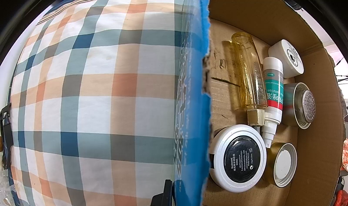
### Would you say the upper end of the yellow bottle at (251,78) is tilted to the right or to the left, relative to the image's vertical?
Left.

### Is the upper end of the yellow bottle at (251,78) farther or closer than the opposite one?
Farther.

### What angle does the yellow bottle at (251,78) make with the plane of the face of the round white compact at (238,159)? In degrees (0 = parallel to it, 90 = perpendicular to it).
5 degrees.

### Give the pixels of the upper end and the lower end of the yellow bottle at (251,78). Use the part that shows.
(239,32) and (256,125)

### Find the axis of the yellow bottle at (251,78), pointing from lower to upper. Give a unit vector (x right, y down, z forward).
[-0.03, -0.98, 0.22]

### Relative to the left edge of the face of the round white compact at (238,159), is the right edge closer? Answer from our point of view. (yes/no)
No.

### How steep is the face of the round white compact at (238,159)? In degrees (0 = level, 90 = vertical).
6 degrees.

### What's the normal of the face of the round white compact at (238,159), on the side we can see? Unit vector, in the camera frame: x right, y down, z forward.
[0.11, -0.30, -0.95]

